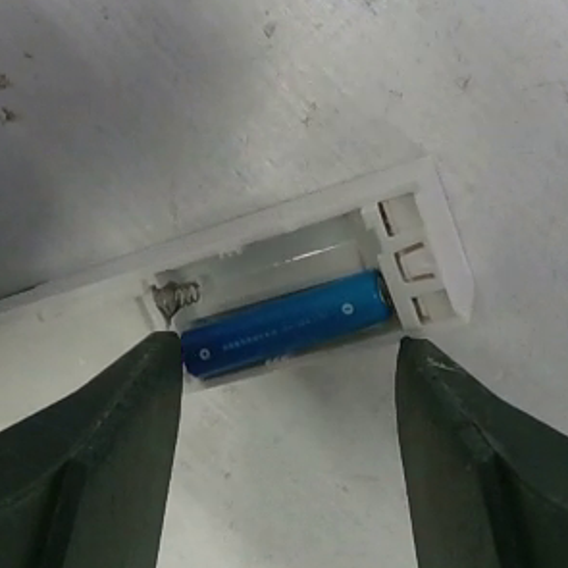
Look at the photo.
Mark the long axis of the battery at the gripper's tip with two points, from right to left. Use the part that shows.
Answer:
(386, 293) and (182, 359)
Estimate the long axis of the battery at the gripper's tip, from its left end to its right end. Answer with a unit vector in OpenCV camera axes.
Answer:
x=0.93, y=-0.31, z=-0.17
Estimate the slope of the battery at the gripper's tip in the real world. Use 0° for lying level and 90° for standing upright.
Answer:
12 deg.
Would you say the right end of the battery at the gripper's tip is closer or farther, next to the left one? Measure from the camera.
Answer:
Closer.
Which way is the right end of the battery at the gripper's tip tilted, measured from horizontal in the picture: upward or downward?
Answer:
Upward.
